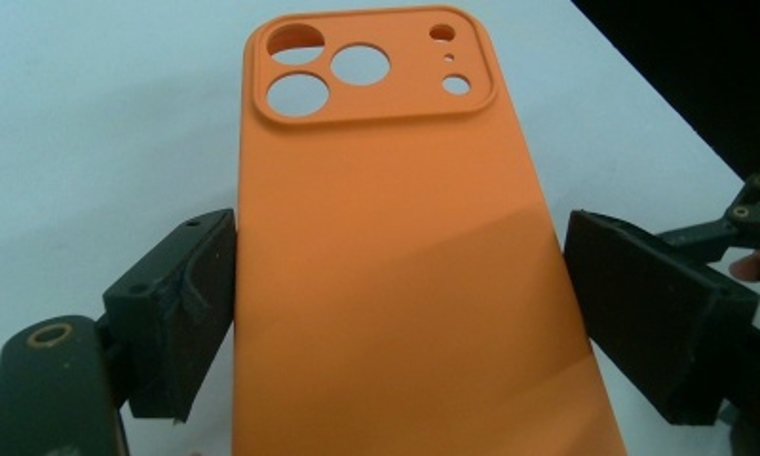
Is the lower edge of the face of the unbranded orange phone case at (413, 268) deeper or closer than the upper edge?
closer
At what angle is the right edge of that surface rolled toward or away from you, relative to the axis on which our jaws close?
0°
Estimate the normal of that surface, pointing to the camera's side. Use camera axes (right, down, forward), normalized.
[0.05, -0.39, -0.92]
